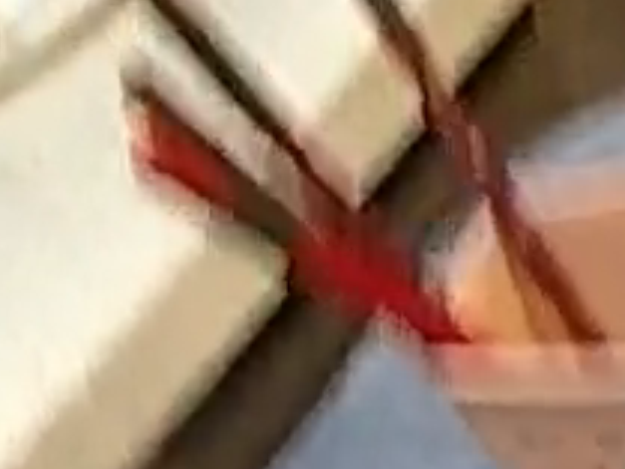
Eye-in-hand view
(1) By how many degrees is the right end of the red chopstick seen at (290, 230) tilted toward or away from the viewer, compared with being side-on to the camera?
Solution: 23 degrees away from the viewer
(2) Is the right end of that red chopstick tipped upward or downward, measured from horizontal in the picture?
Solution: downward
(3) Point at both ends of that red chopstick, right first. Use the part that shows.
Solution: (470, 342) and (112, 114)
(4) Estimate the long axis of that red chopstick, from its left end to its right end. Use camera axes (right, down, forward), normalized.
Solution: (0.77, 0.49, 0.40)
